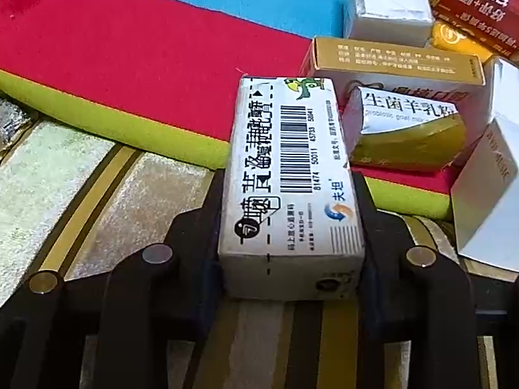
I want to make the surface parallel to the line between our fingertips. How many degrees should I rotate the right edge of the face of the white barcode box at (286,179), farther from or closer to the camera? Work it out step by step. Normal (right, down, forward): (-0.02, -0.59, -0.81)
Line between the fingertips: (1.00, 0.01, -0.05)
Result: turn it closer to the camera by 1 deg
